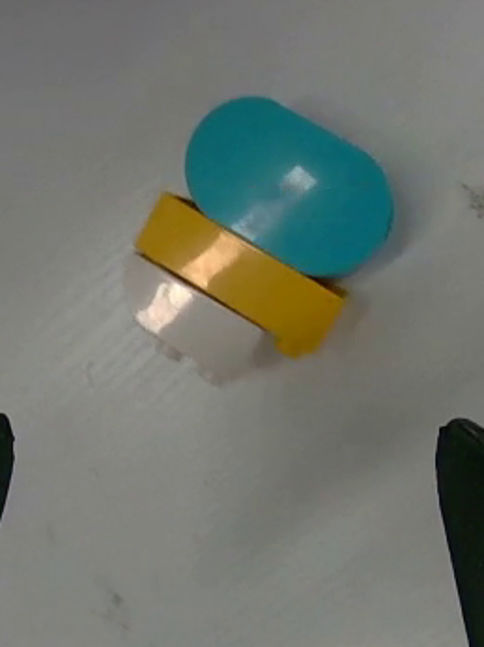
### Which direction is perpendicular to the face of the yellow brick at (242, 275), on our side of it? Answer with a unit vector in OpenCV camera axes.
x=-0.20, y=0.09, z=-0.98

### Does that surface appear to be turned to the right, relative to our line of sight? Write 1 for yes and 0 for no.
0

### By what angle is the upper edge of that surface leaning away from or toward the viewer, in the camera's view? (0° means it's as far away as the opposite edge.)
2° toward

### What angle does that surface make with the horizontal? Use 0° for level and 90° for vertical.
1°

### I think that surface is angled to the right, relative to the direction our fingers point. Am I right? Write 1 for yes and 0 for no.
0

